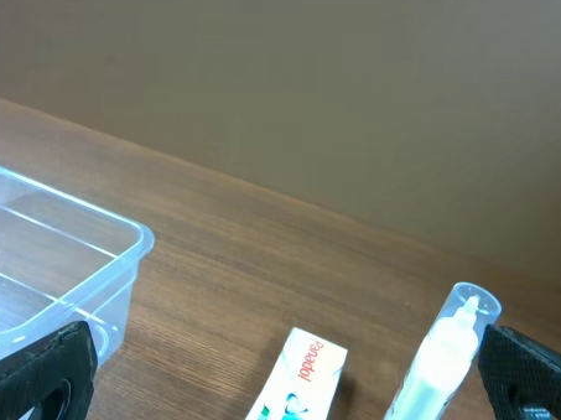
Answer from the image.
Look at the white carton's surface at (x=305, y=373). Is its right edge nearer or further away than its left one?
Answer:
Further away
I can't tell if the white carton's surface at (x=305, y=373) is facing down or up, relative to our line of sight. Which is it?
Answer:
Up
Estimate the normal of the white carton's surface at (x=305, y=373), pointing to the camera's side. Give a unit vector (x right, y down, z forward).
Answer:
[0.24, -0.89, -0.40]
